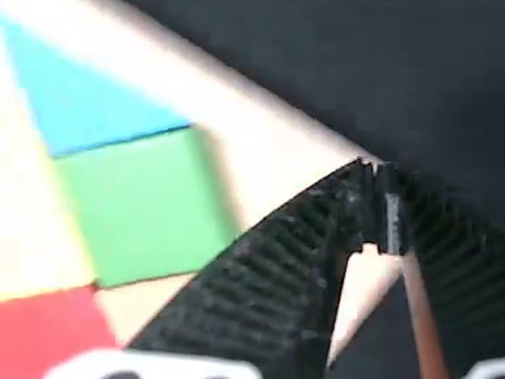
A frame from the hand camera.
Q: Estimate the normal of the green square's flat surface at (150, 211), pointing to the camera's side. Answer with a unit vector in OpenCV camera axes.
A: x=-0.25, y=0.43, z=-0.87
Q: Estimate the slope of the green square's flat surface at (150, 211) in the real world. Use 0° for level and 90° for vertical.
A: 1 deg.
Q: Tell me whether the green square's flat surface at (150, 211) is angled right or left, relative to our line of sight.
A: Left.
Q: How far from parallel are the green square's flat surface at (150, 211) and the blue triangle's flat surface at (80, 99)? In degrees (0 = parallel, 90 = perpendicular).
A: 1 deg.
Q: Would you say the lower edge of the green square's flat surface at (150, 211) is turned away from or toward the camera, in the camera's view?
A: Away.
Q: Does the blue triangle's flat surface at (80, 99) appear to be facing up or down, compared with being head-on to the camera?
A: Down.
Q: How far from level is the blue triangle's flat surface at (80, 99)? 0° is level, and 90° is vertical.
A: 2 deg.
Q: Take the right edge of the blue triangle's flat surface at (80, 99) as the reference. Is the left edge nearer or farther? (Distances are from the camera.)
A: Farther.
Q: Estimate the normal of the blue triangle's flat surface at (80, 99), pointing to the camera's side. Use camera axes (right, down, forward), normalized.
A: x=-0.26, y=0.41, z=-0.87
